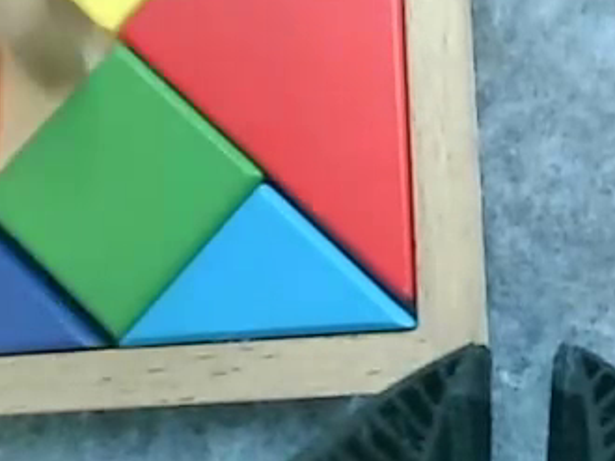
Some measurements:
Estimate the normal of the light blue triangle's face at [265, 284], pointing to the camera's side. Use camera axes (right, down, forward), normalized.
x=-0.34, y=-0.04, z=-0.94

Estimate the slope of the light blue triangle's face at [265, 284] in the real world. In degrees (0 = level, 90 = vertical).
4 degrees

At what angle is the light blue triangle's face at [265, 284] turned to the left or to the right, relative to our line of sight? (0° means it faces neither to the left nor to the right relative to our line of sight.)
23 degrees left

